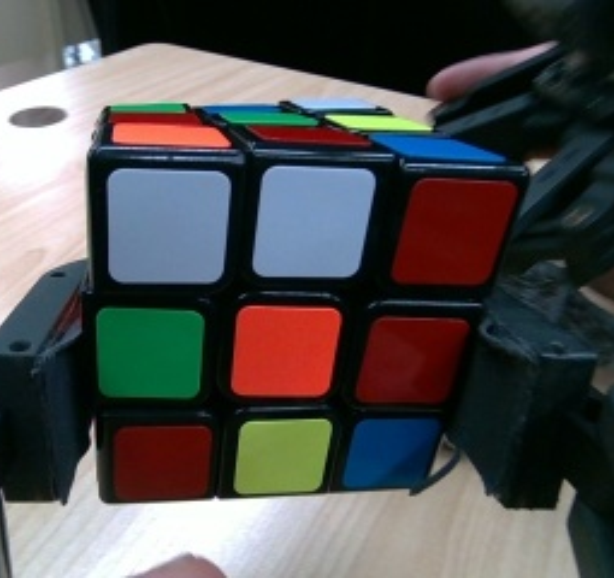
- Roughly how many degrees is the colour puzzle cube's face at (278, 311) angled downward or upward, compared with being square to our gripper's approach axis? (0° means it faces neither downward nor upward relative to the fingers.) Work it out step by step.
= Normal (right, down, forward): [0.26, 0.35, -0.90]
Fingers: [-0.18, -0.30, 0.94]
Result: 3 deg down.
